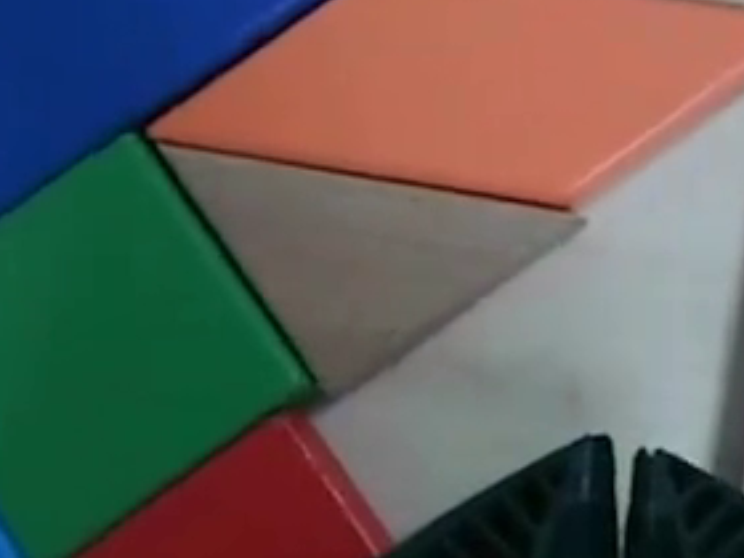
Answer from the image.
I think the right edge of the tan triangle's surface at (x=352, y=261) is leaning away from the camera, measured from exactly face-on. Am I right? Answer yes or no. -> no
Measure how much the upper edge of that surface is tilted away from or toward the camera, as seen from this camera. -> 6° away from the camera
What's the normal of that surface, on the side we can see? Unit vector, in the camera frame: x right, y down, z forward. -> [-0.17, -0.08, -0.98]
